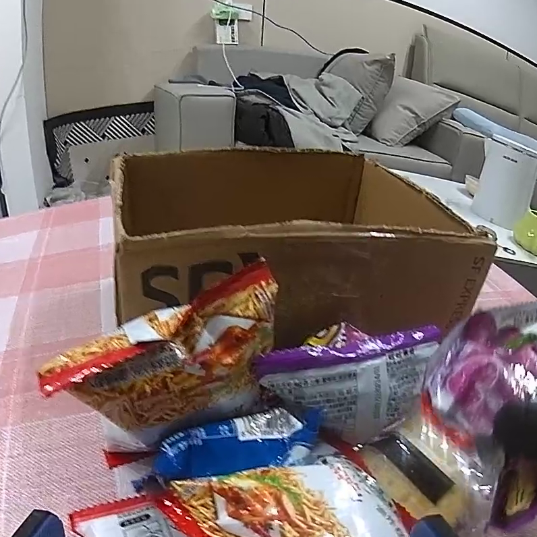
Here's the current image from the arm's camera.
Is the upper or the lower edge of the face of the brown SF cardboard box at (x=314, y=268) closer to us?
the upper edge
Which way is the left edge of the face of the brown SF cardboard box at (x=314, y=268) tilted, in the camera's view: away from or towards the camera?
towards the camera
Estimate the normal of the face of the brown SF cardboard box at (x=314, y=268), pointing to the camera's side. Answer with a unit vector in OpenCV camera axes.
(0.26, 0.40, -0.88)
